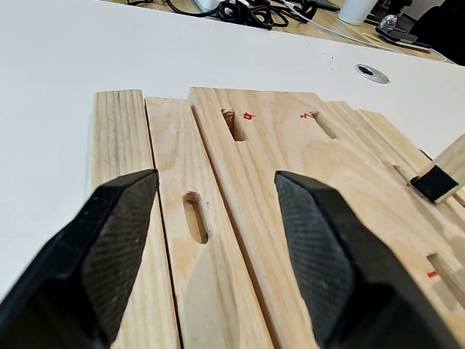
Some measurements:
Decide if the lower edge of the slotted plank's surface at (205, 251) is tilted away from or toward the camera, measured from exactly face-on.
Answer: Toward the camera.
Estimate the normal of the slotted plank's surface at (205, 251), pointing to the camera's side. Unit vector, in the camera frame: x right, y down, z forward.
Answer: (0.22, -0.62, -0.76)
